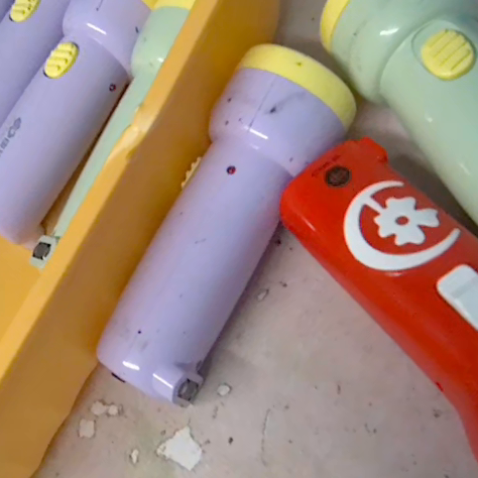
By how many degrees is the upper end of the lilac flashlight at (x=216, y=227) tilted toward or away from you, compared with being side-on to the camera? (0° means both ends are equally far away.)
9° away
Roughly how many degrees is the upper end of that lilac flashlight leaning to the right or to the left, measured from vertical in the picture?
27° right
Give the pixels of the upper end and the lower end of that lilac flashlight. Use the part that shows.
(x=305, y=56) and (x=134, y=387)
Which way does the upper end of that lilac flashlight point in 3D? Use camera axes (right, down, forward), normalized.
[0.47, -0.87, 0.14]
